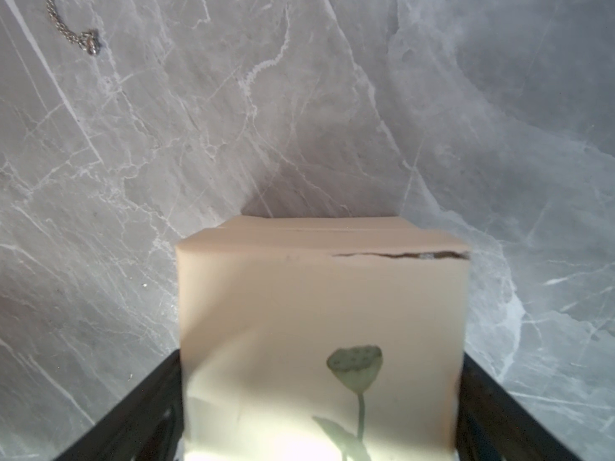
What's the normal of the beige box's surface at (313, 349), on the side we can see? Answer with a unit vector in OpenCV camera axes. [-0.08, 0.15, -0.98]
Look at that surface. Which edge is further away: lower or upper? lower
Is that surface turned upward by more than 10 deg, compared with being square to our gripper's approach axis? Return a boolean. true
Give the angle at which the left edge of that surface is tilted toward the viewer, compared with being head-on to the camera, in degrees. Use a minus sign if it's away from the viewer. -4
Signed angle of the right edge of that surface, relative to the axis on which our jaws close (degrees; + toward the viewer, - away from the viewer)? 2
